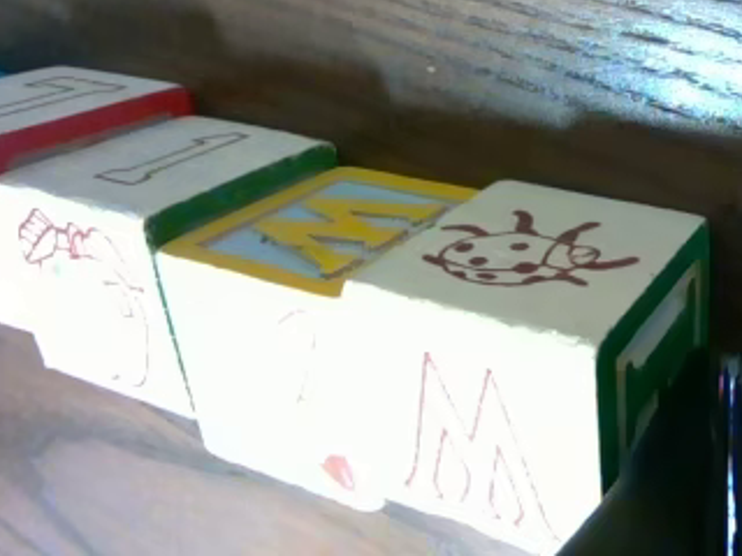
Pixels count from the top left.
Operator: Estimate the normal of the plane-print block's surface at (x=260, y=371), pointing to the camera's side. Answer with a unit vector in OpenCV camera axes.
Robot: (-0.67, 0.43, -0.61)
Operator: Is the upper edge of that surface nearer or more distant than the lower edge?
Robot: Nearer
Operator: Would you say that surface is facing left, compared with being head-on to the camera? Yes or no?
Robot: Yes
